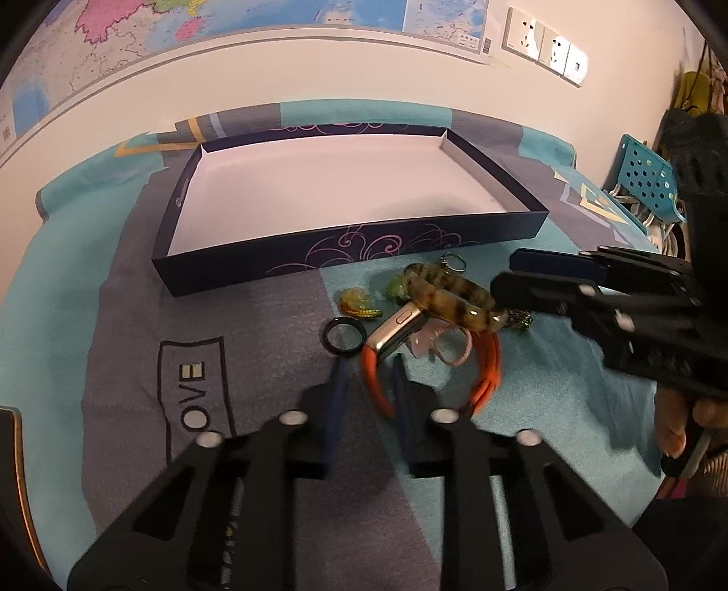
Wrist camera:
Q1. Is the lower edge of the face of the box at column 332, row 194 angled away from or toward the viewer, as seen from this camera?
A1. Toward

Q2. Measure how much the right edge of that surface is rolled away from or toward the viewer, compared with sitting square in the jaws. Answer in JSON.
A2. {"direction": "away", "degrees": 6}

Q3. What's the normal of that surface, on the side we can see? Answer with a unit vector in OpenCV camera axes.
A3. [0.10, -0.60, -0.79]

